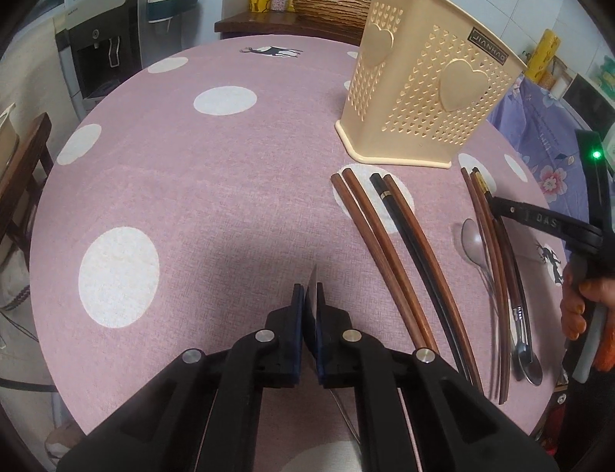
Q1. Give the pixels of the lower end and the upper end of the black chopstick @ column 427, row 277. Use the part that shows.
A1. column 467, row 384 and column 372, row 174

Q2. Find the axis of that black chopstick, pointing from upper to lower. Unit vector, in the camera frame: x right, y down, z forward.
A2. x=0.32, y=0.86, z=-0.39

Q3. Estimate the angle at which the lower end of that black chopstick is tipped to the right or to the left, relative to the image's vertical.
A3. 24 deg to the right

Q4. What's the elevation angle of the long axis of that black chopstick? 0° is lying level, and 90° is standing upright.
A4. 1 deg

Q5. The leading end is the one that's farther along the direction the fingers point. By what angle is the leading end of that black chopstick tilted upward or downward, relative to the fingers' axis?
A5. 48 deg upward

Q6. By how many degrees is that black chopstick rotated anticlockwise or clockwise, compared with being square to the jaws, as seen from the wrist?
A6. 24 deg anticlockwise

